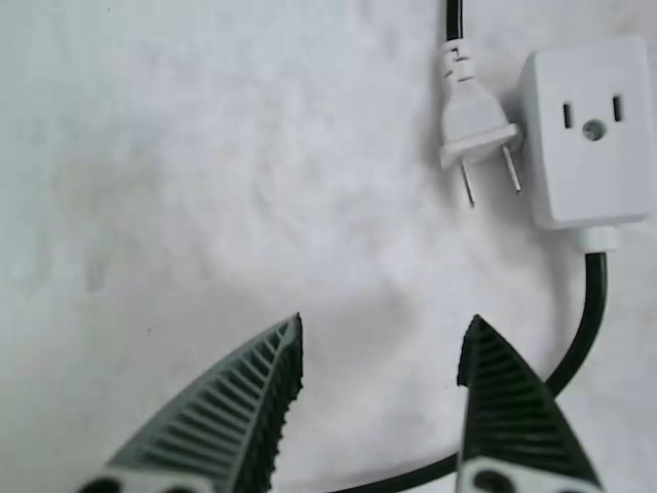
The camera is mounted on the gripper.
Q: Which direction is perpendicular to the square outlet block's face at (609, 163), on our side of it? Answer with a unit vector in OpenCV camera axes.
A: [-0.21, 0.03, -0.98]
